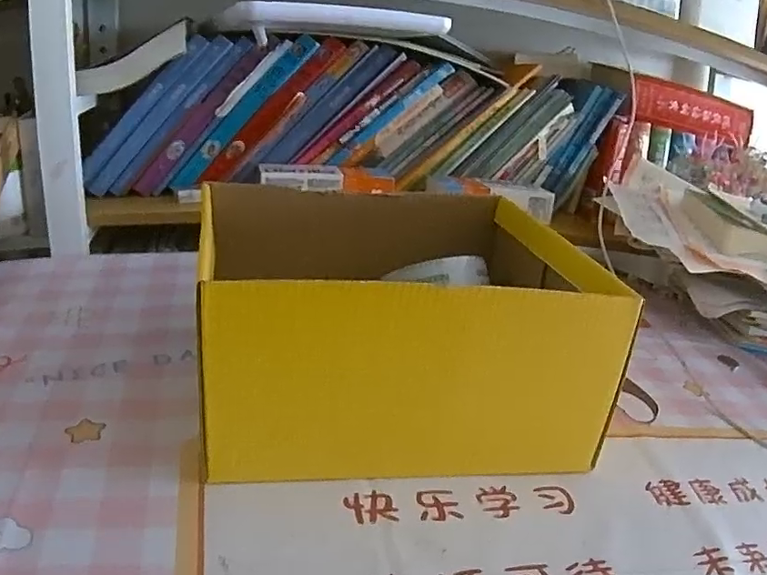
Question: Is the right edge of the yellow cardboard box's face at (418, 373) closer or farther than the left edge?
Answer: farther

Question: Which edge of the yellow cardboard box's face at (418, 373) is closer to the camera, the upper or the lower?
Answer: the upper edge

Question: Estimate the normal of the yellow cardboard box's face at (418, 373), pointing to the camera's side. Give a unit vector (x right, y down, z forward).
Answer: [0.22, 0.38, -0.90]

